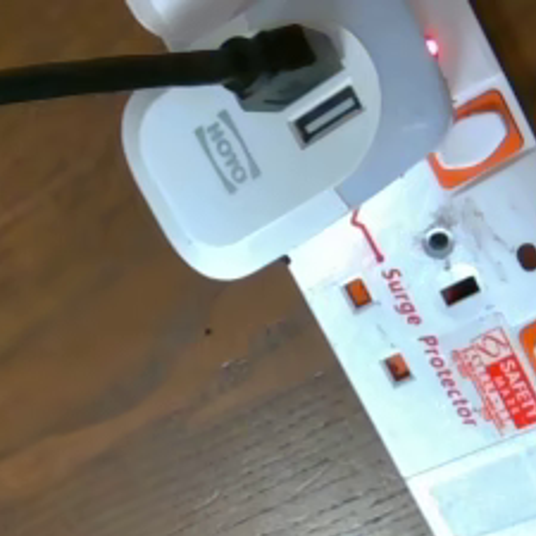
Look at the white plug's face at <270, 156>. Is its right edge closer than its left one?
yes

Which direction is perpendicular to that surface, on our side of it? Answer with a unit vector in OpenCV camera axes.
(-0.19, 0.19, -0.96)

